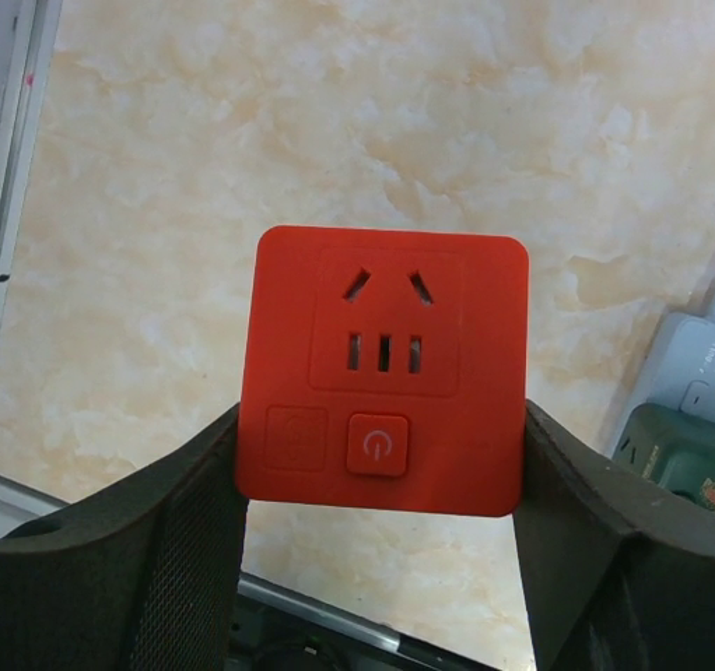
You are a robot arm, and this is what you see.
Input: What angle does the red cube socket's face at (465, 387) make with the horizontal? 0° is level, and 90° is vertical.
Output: 23 deg
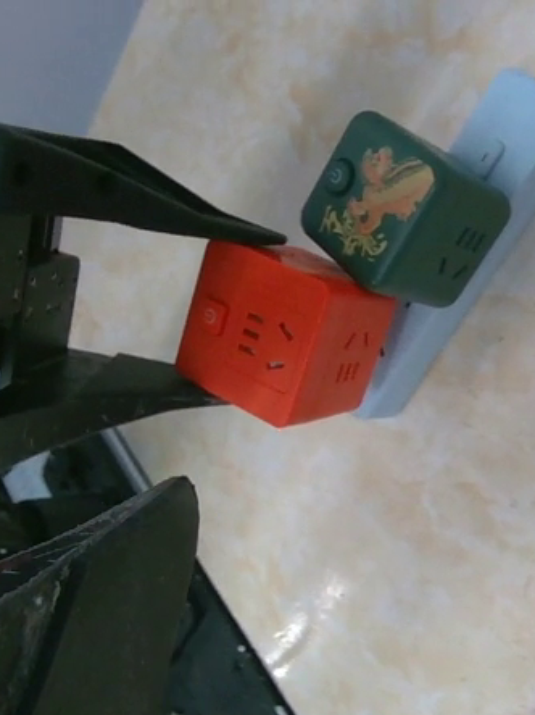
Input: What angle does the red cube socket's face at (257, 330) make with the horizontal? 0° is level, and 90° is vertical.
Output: 15 deg
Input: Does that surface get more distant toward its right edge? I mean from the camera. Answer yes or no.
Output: No
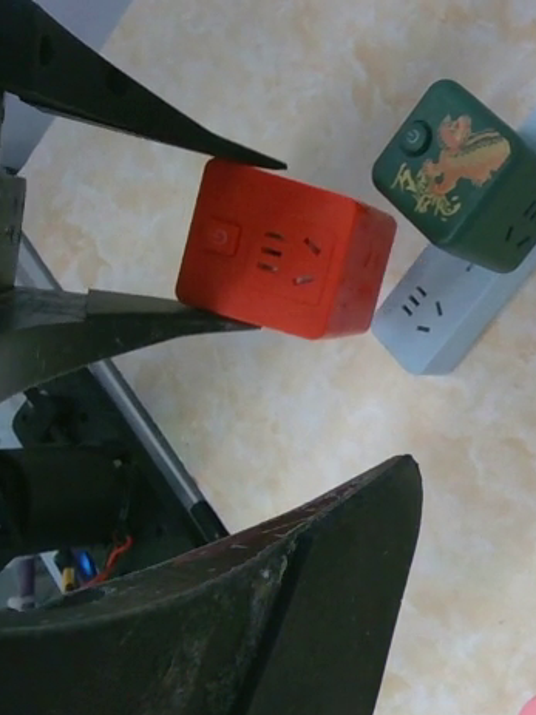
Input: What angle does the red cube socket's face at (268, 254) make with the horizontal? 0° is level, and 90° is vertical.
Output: 26 deg
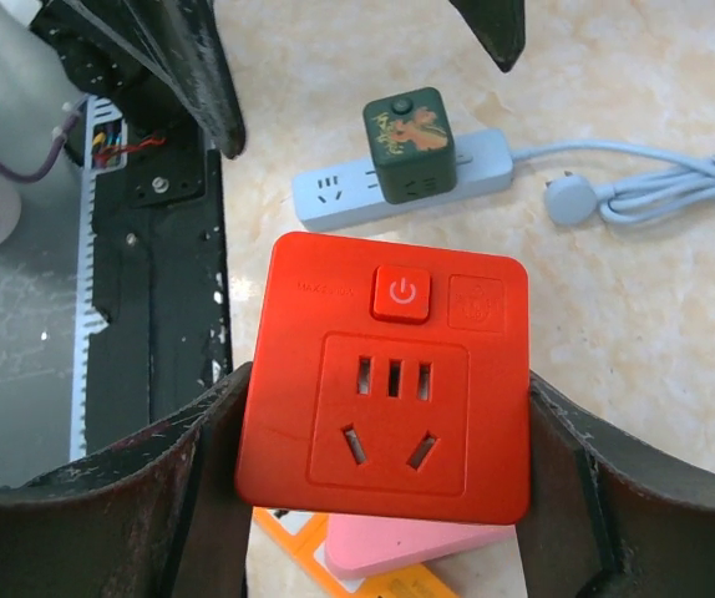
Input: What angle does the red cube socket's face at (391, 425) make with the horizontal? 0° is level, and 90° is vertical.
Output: 13 deg
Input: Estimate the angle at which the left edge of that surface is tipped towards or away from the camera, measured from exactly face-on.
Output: 5 deg towards
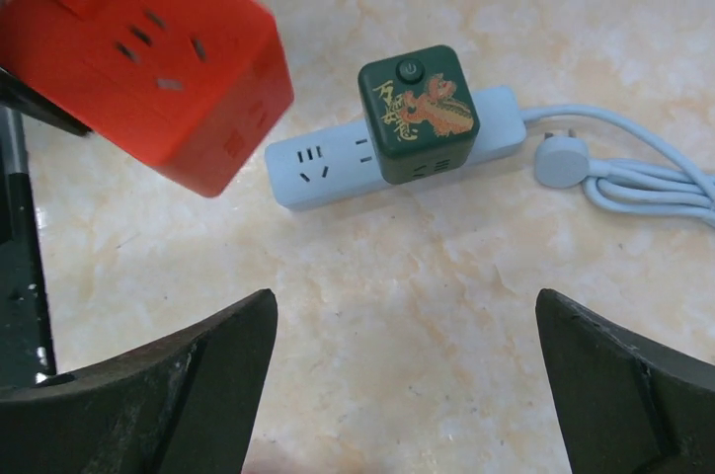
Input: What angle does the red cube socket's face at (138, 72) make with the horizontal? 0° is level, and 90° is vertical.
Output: 11 deg
